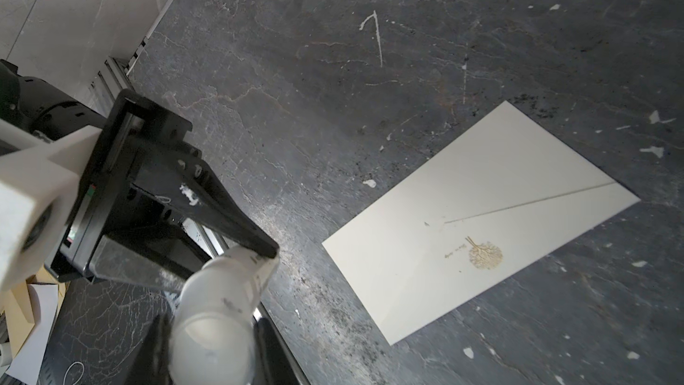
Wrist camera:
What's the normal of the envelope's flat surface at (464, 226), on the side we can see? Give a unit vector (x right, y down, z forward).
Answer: (-0.25, -0.10, -0.96)
